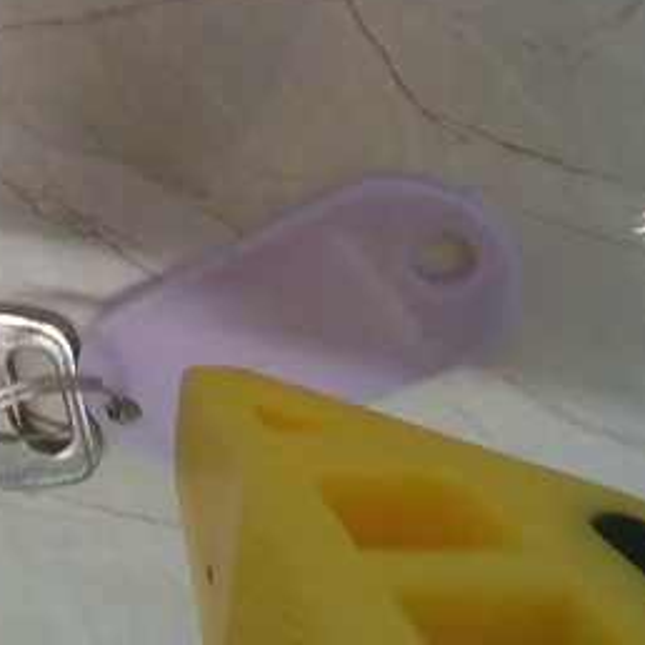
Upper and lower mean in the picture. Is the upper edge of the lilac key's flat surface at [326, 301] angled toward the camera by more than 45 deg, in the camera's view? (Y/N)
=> N
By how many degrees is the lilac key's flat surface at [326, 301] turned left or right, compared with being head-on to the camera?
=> left by 1 deg
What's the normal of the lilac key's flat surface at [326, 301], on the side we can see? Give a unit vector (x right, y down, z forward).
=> [-0.02, 0.56, -0.83]
